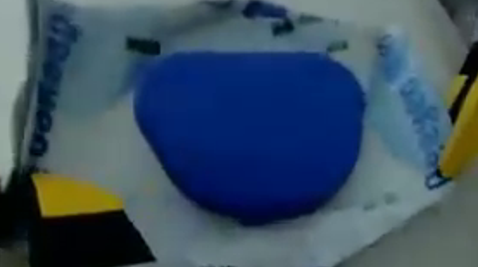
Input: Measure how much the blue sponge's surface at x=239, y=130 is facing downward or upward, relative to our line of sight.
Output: 32 degrees up
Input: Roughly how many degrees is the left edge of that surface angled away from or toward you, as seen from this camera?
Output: 22 degrees toward
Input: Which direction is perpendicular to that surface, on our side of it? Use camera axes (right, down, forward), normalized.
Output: x=0.33, y=-0.49, z=-0.81
